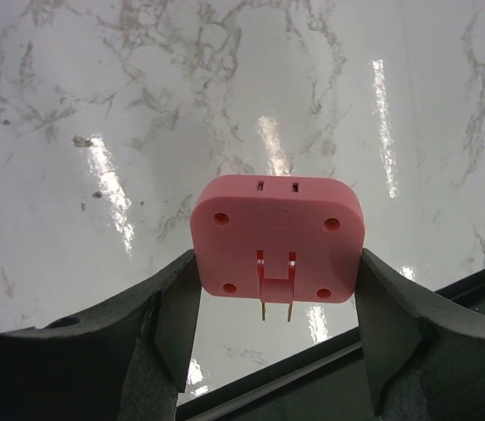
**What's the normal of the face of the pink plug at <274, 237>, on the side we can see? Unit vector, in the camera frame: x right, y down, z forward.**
(-0.17, 0.53, -0.83)

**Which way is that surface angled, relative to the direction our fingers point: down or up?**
Up.

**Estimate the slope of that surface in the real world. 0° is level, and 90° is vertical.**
28 deg.

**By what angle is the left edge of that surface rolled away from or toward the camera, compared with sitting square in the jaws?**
Away by 4 deg.

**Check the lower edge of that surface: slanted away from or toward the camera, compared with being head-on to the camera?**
Away.

